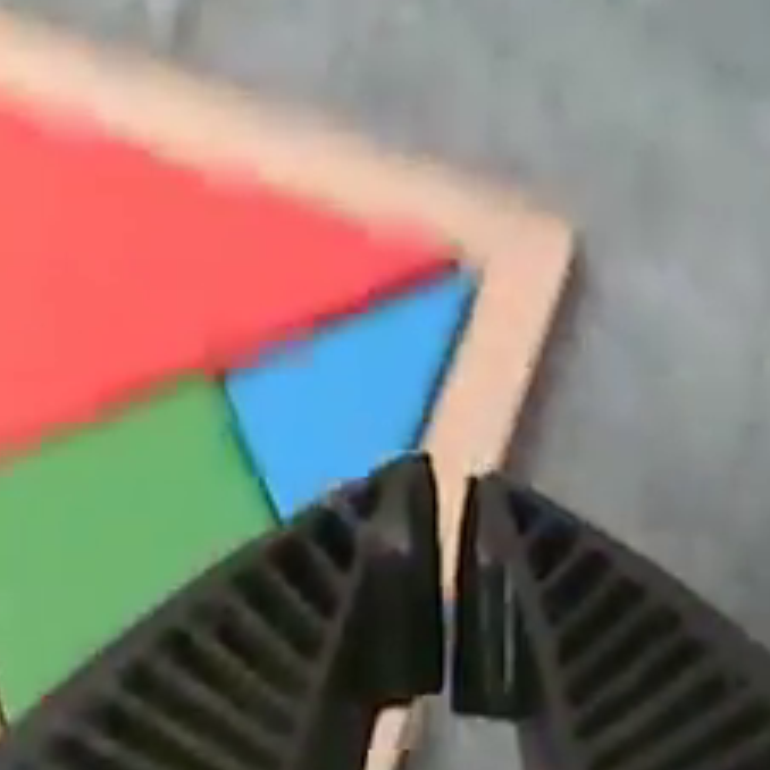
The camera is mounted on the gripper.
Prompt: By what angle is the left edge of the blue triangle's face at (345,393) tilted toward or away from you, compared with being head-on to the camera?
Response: away from me by 3°

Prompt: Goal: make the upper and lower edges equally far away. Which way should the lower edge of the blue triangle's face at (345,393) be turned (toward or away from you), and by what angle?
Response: turn it away from me by 20°

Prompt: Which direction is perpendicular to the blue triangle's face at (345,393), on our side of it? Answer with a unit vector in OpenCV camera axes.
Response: [-0.02, -0.34, -0.94]

